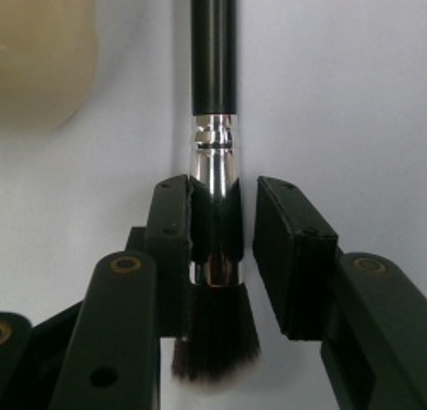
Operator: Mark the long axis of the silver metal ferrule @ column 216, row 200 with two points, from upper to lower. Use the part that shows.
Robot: column 216, row 115 and column 217, row 286
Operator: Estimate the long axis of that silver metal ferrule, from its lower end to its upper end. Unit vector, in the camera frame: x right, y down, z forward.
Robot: (-0.01, -1.00, -0.08)
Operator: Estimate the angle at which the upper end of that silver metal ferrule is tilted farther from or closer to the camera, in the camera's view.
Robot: closer by 4°
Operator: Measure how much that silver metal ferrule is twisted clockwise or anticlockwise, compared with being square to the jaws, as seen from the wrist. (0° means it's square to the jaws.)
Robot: anticlockwise by 1°
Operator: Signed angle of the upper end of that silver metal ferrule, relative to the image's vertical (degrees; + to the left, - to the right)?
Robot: 0
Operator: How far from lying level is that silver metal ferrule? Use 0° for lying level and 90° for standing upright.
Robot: 6°
